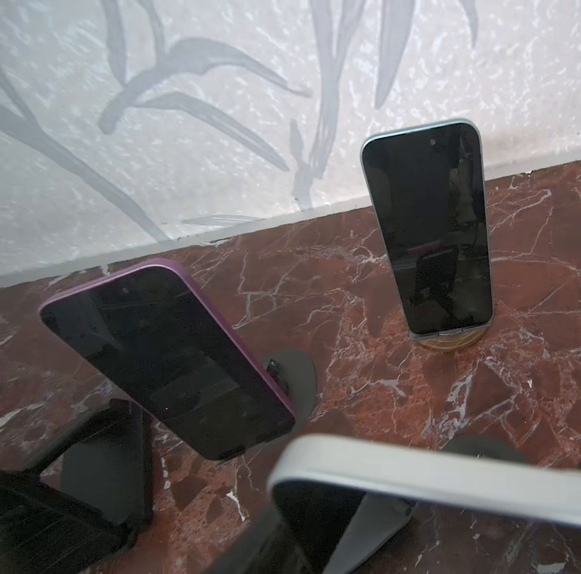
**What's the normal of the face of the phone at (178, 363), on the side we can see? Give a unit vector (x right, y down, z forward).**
x=-0.09, y=0.48, z=-0.87

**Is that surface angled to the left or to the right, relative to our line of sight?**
to the left

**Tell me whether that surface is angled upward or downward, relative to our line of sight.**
downward

